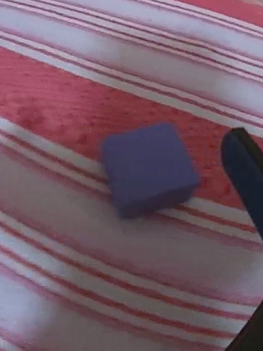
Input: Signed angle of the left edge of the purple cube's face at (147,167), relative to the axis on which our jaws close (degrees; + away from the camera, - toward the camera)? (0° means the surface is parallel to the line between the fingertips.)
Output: 3
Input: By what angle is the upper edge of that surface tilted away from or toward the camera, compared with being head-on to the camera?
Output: 26 deg away from the camera
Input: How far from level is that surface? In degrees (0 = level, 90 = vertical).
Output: 3 deg
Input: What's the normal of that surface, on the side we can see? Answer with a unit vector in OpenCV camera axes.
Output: x=0.06, y=-0.40, z=-0.91
